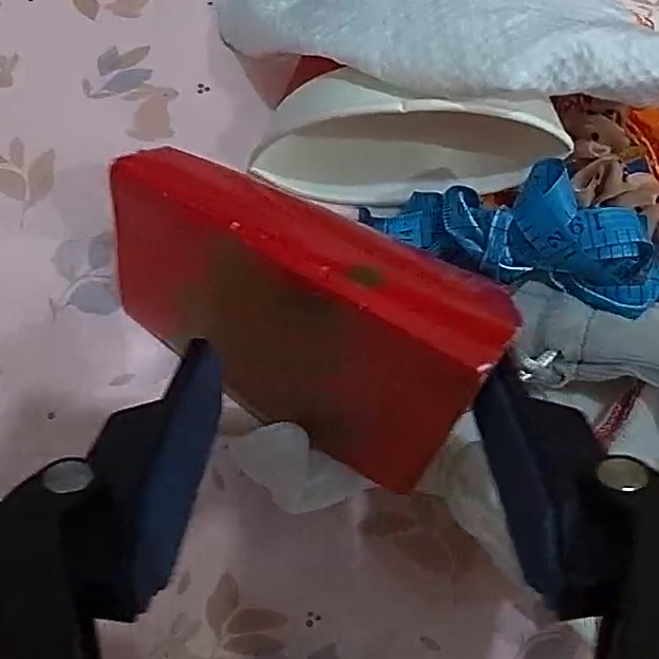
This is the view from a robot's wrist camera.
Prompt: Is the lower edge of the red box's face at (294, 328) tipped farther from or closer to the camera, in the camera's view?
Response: farther from the camera

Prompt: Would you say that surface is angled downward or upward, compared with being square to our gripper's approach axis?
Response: downward

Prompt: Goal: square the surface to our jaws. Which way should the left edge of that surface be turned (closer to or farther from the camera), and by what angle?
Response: turn it 34° closer to the camera

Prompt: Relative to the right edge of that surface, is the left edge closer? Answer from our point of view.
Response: nope

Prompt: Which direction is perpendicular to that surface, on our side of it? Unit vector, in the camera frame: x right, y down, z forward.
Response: x=-0.56, y=0.53, z=-0.64

